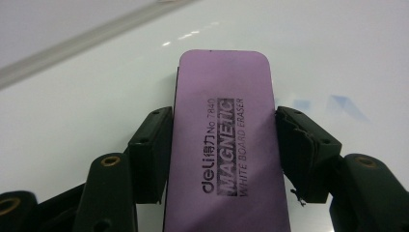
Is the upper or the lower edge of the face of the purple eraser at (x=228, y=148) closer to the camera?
lower
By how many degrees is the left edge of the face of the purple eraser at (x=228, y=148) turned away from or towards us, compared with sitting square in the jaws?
1 deg away
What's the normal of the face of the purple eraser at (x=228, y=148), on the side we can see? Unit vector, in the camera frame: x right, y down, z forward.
[-0.01, -0.42, -0.91]
